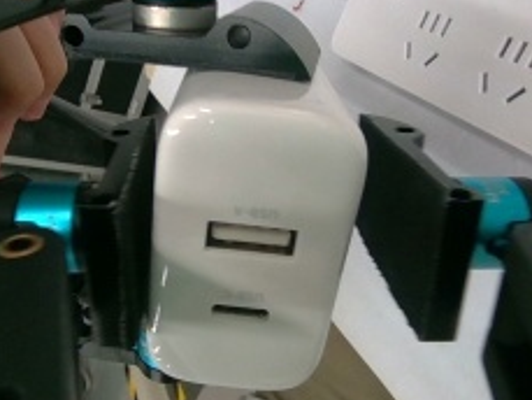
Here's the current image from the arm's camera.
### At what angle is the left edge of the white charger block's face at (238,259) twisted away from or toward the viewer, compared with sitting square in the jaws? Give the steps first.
Normal (right, down, forward): x=-0.02, y=0.47, z=-0.88
Line between the fingertips: x=0.99, y=0.00, z=0.12
Result: away by 7 degrees

